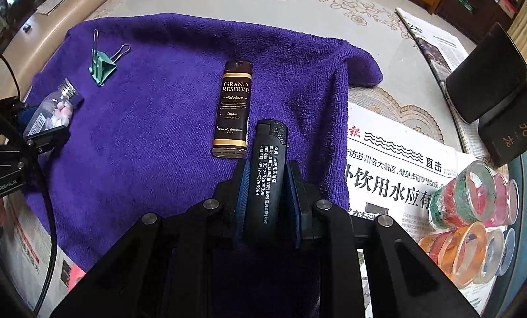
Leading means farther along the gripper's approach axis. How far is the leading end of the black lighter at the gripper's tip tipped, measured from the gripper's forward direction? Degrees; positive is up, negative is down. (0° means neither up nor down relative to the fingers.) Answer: 39
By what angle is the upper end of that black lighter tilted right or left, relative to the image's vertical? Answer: Right by 7°
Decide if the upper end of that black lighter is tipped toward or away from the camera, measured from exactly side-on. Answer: Away
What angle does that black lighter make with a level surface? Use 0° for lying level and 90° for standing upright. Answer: 5°
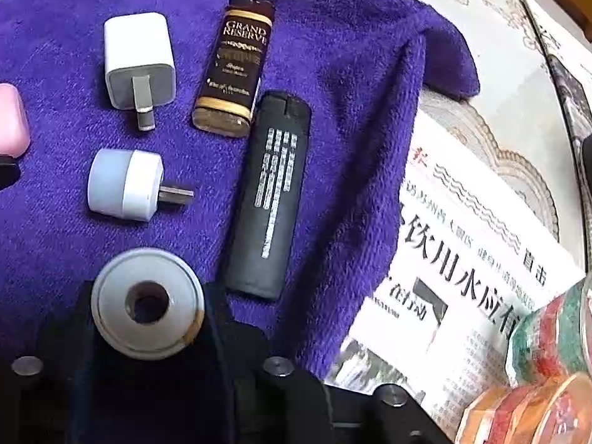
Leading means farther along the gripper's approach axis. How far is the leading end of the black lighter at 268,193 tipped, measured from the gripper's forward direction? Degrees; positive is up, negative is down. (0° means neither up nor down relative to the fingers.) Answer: 56
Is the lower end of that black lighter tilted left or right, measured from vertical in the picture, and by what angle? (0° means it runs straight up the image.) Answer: Left by 10°
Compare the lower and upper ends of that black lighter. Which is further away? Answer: Upper
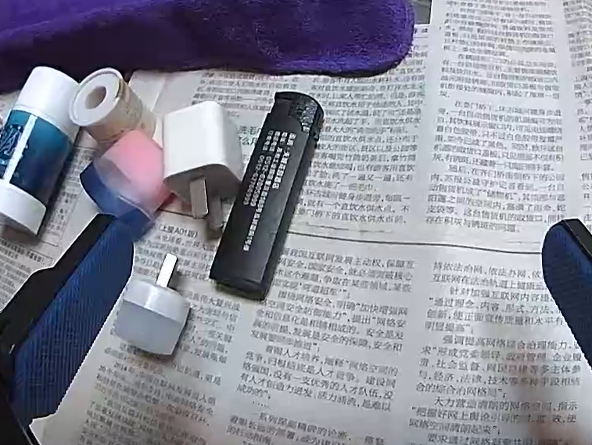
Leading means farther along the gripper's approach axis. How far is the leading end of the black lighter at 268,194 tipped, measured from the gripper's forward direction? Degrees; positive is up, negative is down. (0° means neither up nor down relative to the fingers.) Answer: 42
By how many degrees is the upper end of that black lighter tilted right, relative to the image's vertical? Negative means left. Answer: 18
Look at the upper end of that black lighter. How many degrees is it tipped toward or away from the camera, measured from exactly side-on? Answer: Away by 18°
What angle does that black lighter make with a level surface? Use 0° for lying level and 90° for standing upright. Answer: 1°
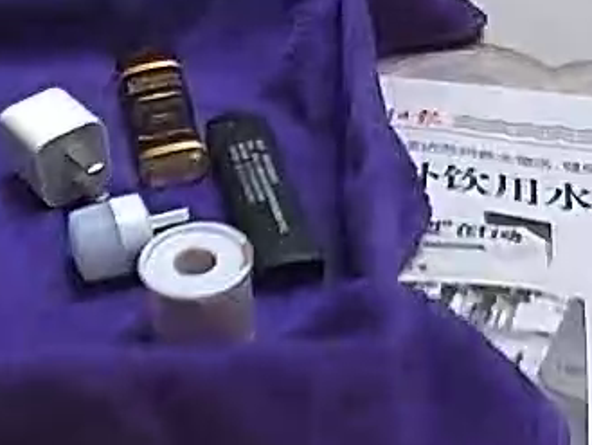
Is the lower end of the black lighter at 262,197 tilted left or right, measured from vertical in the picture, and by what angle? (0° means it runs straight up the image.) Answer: Right by 23°
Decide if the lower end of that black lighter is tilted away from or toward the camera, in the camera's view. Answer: Toward
